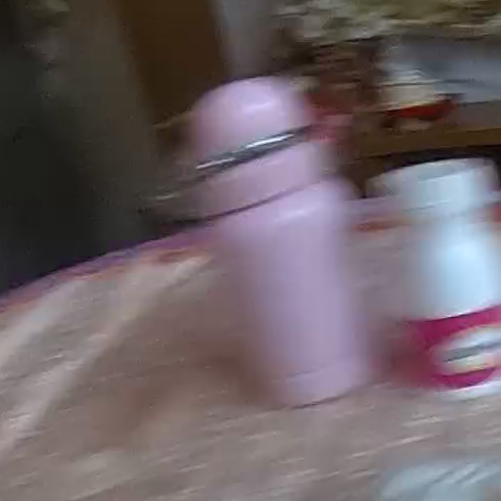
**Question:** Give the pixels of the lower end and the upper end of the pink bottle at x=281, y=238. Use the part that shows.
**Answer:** x=327, y=398 and x=241, y=80

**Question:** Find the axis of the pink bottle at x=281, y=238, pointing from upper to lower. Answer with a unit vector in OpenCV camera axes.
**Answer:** x=0.31, y=0.93, z=0.18

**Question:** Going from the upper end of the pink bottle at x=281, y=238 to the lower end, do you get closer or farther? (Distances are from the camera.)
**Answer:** Farther

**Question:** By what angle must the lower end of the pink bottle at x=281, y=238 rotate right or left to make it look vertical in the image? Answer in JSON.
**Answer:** {"turn": "left", "degrees": 15}

